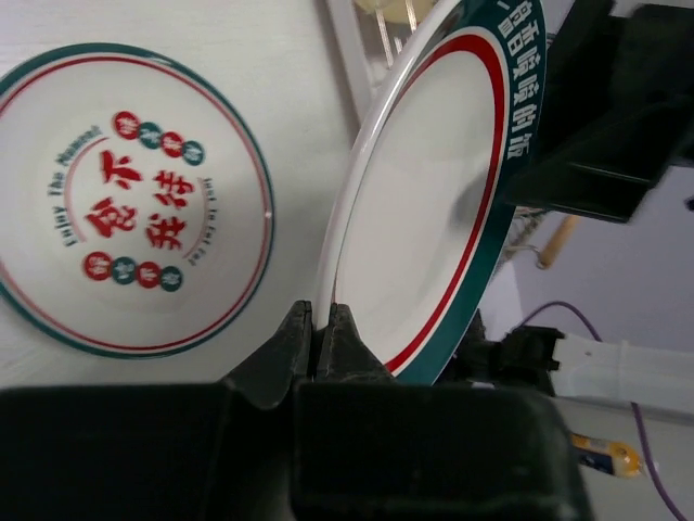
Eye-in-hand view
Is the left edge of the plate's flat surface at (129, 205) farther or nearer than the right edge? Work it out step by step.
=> Normal (right, down, forward): x=0.77, y=-0.03, z=-0.64
Result: nearer
